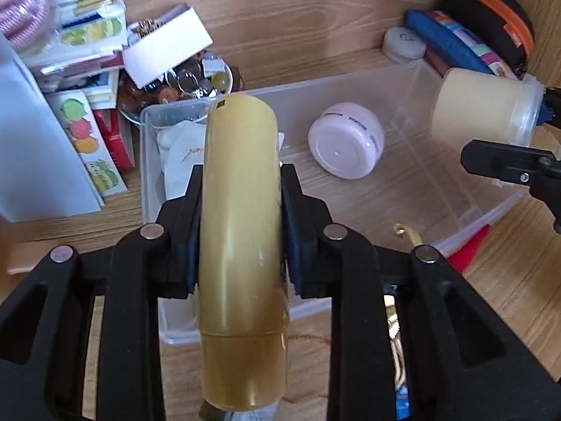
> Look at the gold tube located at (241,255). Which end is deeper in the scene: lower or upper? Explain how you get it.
Ends: lower (239,410); upper (244,93)
Axis, upper to lower (right, down, forward): [0.05, 0.94, -0.33]
Result: upper
